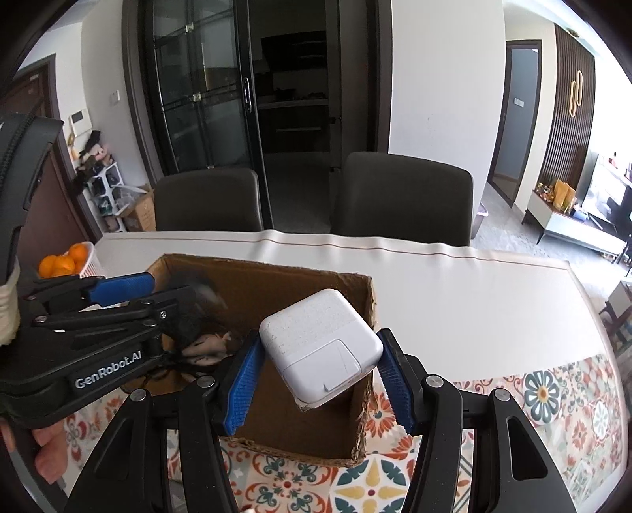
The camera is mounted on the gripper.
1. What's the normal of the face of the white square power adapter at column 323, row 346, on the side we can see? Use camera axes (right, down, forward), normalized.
[0.03, -0.68, -0.74]
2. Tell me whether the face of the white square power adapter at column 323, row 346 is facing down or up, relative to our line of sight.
Up
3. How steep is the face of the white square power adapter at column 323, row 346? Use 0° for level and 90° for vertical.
7 deg
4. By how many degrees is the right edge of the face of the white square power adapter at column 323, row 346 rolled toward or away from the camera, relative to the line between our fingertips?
Away by 2 deg
